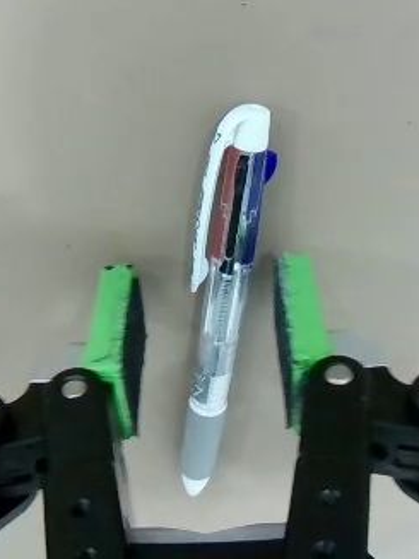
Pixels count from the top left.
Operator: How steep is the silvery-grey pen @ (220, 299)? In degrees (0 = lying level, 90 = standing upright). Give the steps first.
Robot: Ends: upper (242, 103); lower (196, 495)
Axis, lower to upper (right, down, forward): x=0.08, y=-0.79, z=-0.61
Up: x=0.03, y=0.64, z=-0.77
Result: 2 deg
